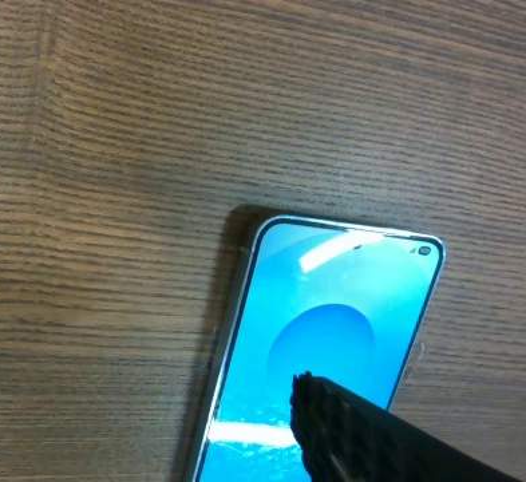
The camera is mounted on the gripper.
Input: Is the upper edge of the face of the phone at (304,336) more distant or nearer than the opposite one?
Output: Nearer.
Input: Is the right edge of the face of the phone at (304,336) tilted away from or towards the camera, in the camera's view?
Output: Away.
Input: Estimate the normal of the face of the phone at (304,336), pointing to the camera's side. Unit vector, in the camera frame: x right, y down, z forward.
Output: (0.48, 0.27, -0.84)
